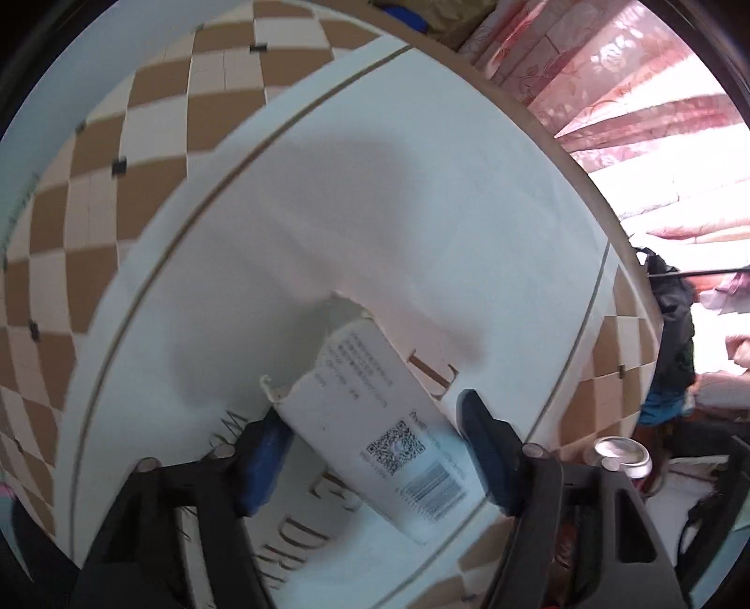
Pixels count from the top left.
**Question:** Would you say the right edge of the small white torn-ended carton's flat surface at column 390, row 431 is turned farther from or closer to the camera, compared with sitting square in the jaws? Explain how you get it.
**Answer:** Normal (right, down, forward): x=0.25, y=-0.09, z=-0.97
Line between the fingertips: x=1.00, y=0.01, z=0.01
Result: farther

